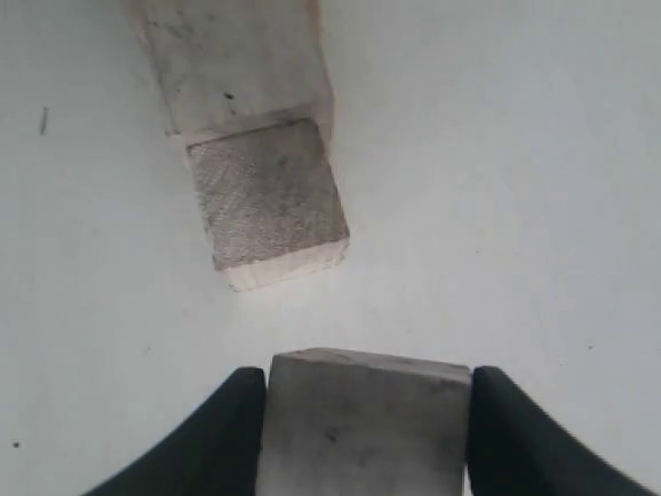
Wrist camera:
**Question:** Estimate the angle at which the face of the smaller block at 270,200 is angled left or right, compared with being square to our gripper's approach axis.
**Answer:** 4 deg right

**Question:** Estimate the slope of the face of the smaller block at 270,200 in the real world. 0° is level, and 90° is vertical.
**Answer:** 1 deg

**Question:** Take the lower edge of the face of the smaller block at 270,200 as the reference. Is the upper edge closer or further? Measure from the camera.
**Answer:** Further

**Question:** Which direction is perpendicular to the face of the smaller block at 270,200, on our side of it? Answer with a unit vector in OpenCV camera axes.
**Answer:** [0.02, -0.23, -0.97]

